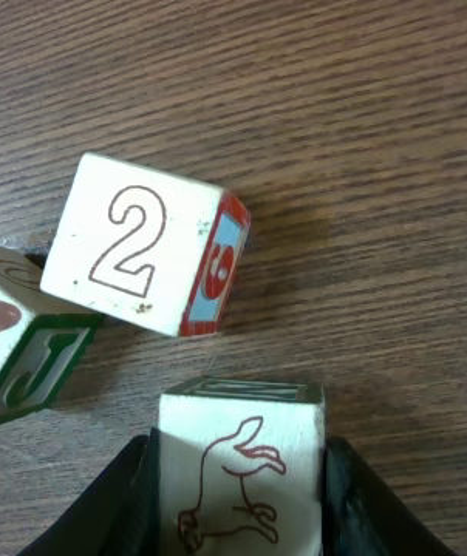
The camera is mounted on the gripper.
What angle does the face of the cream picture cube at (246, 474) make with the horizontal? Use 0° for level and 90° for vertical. 4 deg
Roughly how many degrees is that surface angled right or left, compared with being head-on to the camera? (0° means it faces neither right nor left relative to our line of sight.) 7 deg left
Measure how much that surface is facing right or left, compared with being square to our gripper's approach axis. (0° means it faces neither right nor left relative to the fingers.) 8 deg left
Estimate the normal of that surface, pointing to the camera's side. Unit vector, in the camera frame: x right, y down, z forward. [-0.14, -0.05, -0.99]
